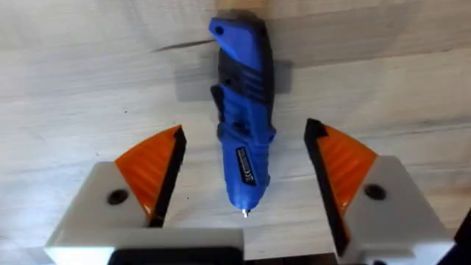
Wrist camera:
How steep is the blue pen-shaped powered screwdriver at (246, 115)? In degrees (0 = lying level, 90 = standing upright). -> 3°
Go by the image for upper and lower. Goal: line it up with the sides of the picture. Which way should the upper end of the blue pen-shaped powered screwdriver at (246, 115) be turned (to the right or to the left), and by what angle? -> 0°
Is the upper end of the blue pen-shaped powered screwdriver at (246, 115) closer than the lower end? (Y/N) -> Y
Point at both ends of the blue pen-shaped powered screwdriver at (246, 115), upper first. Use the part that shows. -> (246, 10) and (245, 216)
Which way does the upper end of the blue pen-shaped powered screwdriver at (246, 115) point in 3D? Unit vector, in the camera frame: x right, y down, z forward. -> [-0.02, -0.84, -0.54]
